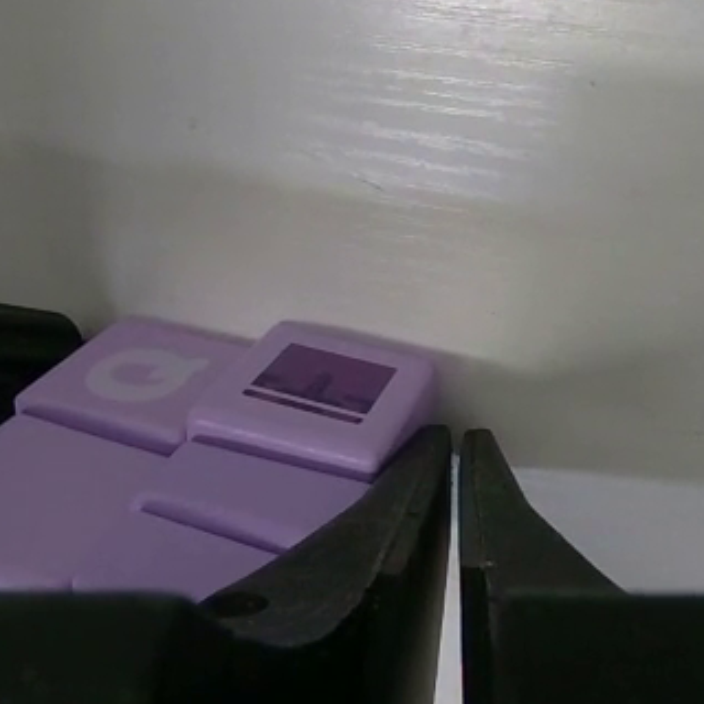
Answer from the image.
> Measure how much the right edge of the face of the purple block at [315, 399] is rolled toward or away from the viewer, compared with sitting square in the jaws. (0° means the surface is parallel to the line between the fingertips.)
Away by 6°
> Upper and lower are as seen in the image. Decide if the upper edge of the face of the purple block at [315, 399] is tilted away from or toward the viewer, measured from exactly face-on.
Away
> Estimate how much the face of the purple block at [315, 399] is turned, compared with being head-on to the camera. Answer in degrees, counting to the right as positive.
0
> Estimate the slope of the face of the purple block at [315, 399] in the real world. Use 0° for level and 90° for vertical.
87°
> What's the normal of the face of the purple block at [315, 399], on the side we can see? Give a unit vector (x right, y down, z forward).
[0.02, -0.84, -0.55]
